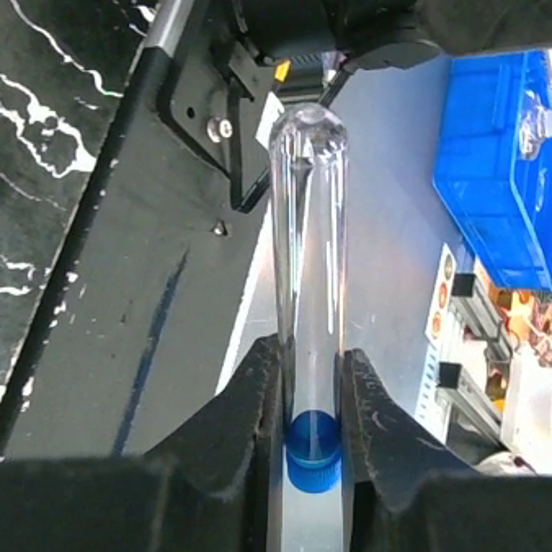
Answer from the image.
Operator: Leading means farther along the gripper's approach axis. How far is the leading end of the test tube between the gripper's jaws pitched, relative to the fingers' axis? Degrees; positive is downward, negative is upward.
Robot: -71
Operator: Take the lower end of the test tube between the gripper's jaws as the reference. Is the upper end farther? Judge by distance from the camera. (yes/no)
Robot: no
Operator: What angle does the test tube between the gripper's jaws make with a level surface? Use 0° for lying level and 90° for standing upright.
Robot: 13 degrees
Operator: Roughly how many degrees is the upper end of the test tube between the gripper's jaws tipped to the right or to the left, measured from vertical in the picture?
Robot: 1 degree to the left
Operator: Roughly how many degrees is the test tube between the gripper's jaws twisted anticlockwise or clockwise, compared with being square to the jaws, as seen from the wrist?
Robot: 1 degree anticlockwise
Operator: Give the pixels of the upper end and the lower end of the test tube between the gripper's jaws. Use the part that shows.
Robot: (309, 103) and (313, 492)
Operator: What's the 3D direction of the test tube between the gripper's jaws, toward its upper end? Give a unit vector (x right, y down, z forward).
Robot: x=-0.04, y=-0.86, z=-0.51
